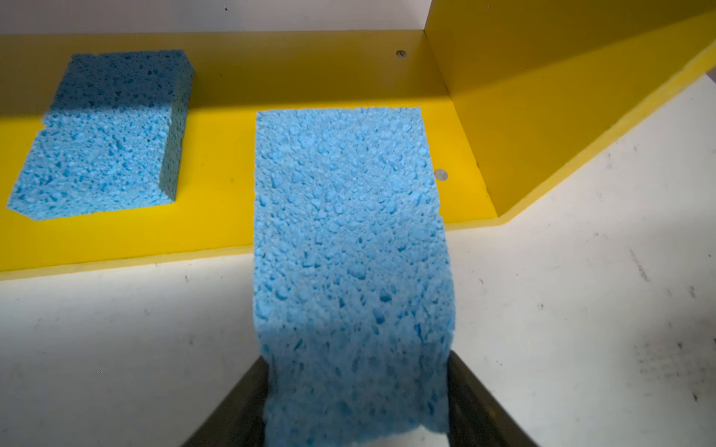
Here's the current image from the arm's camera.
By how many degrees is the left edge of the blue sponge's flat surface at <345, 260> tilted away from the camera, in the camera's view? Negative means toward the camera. -2
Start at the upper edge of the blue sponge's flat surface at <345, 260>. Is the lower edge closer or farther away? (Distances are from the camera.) closer
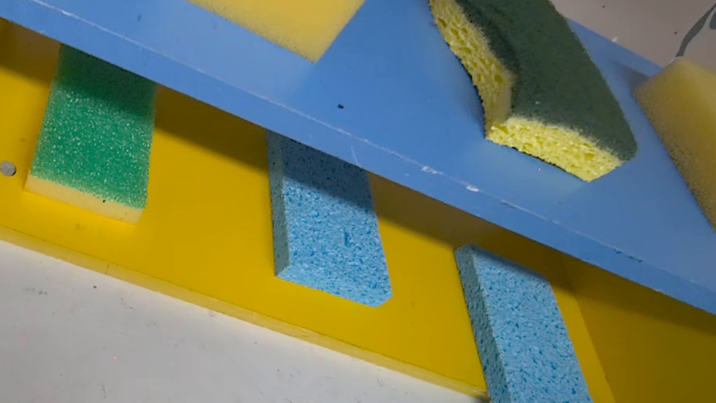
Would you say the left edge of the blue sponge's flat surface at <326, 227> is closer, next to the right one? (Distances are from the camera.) yes
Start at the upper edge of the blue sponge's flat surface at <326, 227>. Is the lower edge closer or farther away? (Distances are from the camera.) closer
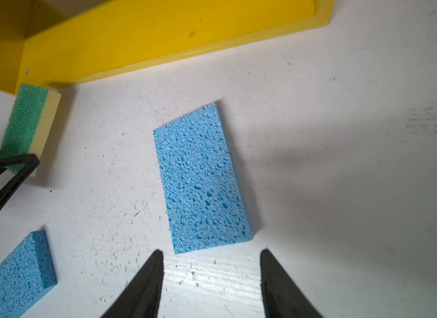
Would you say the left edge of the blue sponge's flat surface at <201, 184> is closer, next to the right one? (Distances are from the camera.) no
